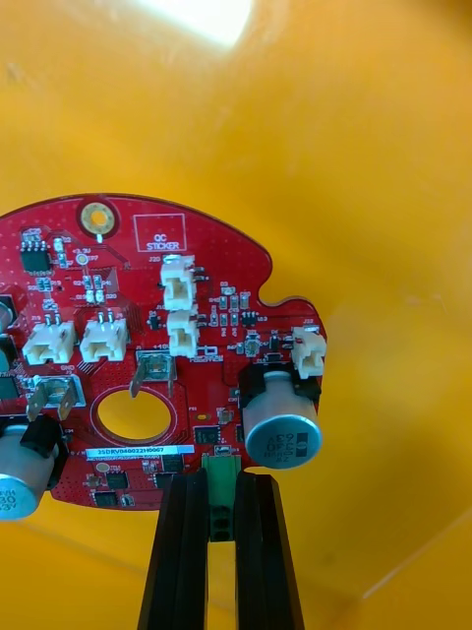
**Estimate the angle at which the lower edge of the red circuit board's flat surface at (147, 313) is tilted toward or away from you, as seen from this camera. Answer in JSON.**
{"direction": "away", "degrees": 26}

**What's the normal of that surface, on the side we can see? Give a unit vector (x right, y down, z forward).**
(0.07, 0.43, -0.90)

